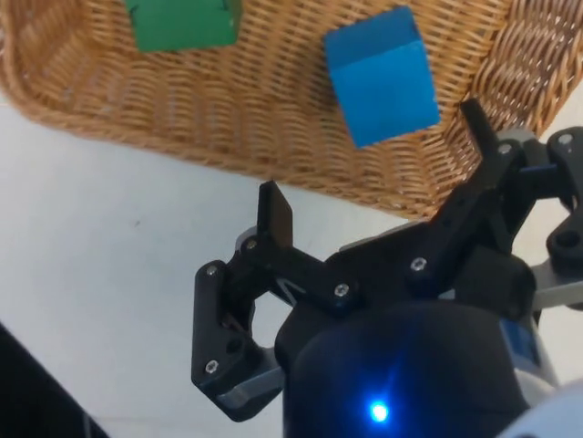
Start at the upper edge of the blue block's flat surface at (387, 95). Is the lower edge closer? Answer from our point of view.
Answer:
no
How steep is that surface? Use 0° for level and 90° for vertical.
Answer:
2°
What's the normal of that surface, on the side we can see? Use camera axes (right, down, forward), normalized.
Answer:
[-0.05, 0.68, -0.73]
